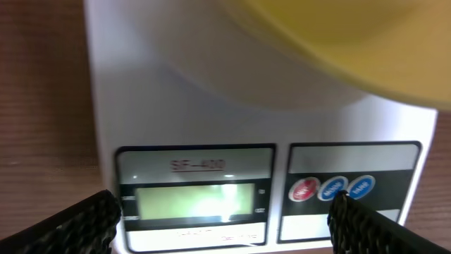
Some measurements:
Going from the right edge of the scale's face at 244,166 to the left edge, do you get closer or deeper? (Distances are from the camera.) Closer.
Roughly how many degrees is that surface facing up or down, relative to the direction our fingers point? 9 deg up.
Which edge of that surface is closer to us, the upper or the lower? Upper.
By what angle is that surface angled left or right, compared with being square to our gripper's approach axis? 7 deg right.
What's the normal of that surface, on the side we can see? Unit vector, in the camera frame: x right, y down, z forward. x=0.12, y=0.29, z=-0.95
